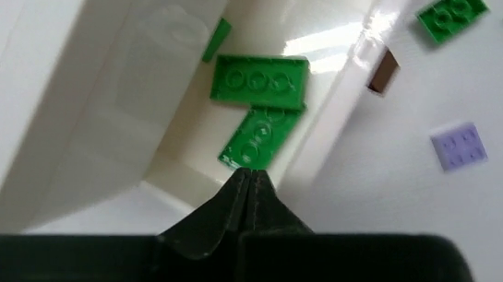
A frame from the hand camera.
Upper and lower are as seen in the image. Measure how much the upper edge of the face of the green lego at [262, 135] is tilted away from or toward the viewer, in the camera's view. away from the viewer by 10 degrees
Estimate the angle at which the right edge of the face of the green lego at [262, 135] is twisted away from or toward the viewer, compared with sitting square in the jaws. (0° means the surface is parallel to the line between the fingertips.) toward the viewer by 10 degrees
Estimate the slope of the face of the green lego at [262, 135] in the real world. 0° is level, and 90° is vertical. 12 degrees
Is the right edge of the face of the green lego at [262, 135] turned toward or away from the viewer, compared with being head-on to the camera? toward the viewer
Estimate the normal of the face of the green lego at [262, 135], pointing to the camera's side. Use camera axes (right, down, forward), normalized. (-0.23, -0.16, -0.96)
